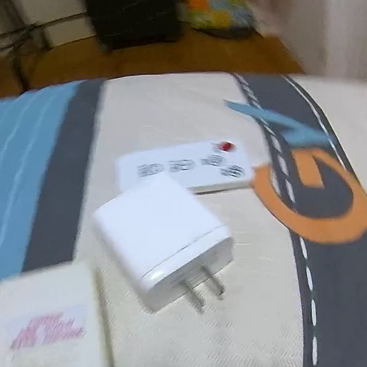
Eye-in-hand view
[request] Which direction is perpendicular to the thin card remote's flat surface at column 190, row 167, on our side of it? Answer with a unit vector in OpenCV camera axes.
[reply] [-0.11, -0.74, -0.66]
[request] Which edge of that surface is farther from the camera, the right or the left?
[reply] The left edge.
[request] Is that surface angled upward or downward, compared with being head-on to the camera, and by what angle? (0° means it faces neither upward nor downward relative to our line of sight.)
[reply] Upward by 51 deg.
